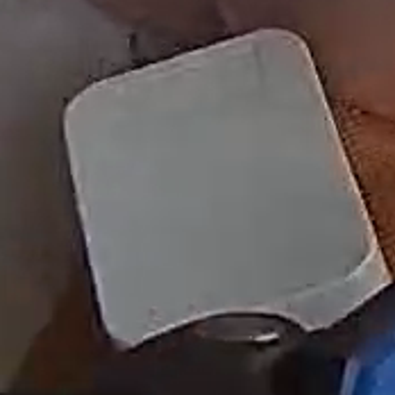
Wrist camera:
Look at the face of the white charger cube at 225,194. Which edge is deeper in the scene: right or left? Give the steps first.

Normal (right, down, forward): [-0.27, -0.63, -0.73]
Result: the left edge

